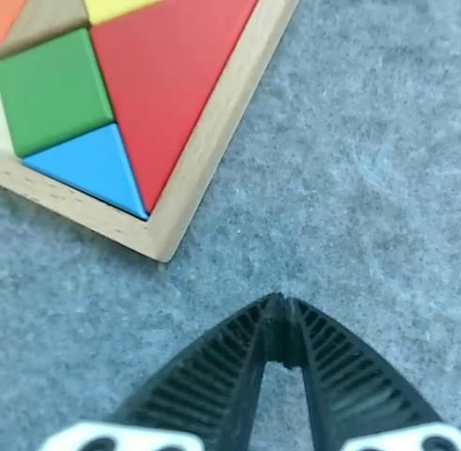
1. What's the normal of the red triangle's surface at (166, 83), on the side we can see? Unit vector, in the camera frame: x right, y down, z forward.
x=-0.22, y=-0.13, z=-0.97
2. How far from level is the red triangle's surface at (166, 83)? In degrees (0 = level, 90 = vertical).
1 degree
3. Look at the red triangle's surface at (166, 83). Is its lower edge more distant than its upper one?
nope
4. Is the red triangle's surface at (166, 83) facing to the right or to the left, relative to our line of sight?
left
